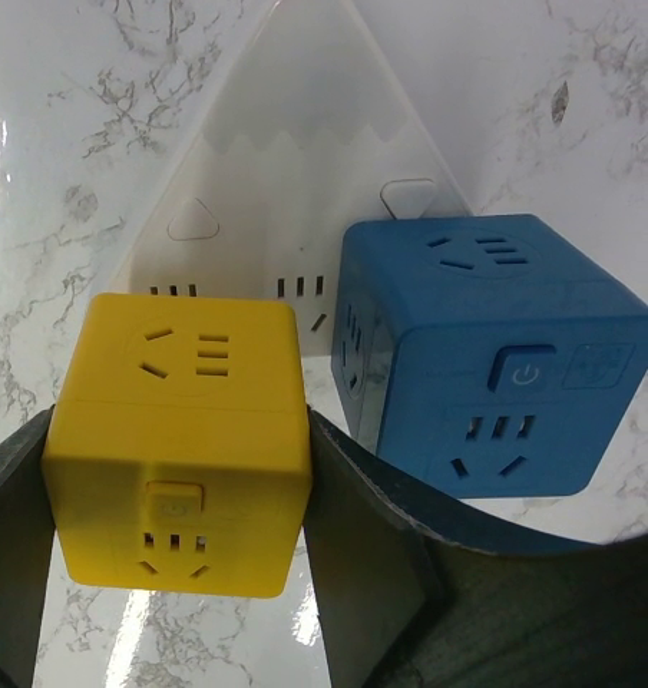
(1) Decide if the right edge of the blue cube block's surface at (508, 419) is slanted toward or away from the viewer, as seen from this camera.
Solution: away
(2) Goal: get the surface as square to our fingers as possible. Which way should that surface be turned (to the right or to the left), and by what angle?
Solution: turn it right by 2°
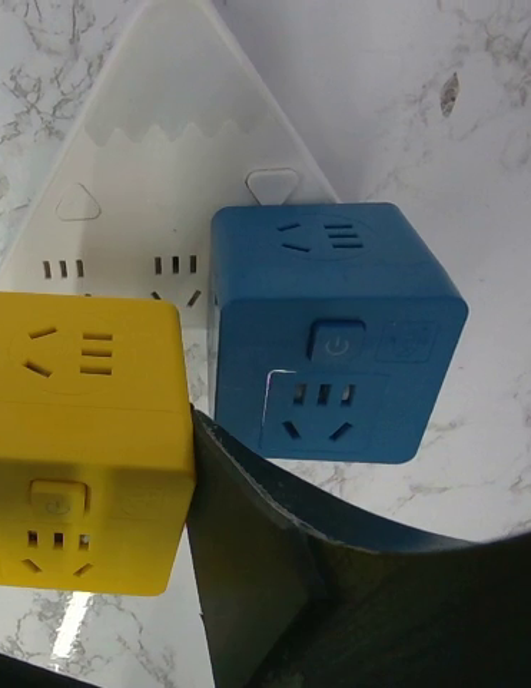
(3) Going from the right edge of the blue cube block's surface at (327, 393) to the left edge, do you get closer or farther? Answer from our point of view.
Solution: closer
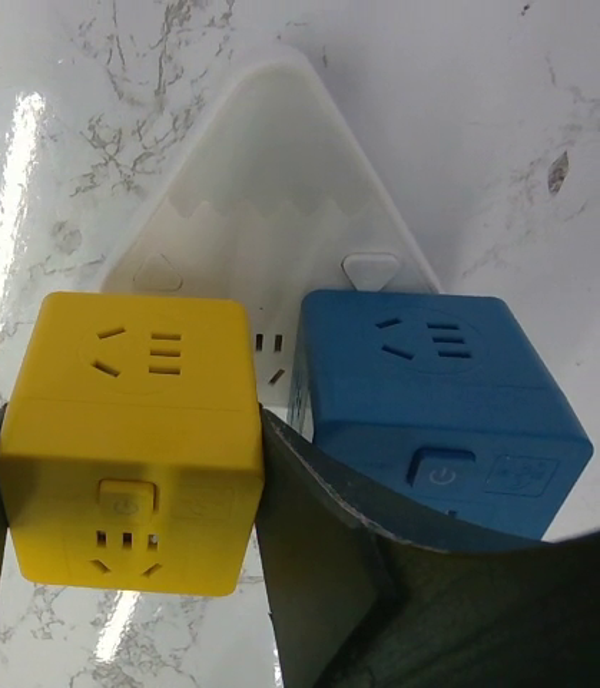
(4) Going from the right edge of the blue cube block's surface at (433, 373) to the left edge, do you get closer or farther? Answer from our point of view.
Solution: closer
